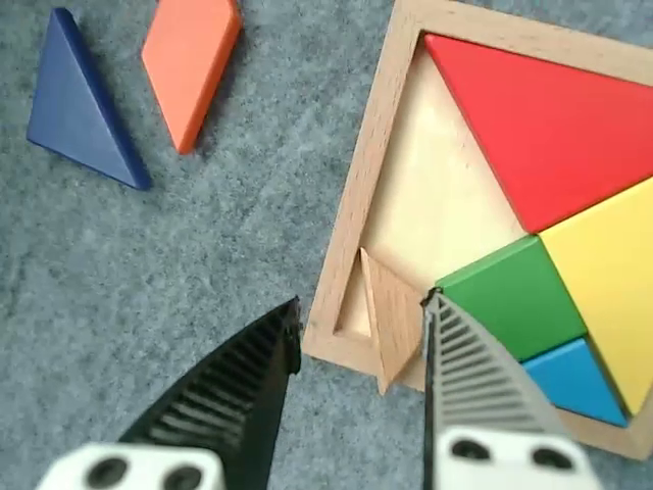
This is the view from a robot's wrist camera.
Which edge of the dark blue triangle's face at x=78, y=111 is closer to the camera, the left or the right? Right.
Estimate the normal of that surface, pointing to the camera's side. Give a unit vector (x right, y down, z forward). x=-0.17, y=0.19, z=-0.97
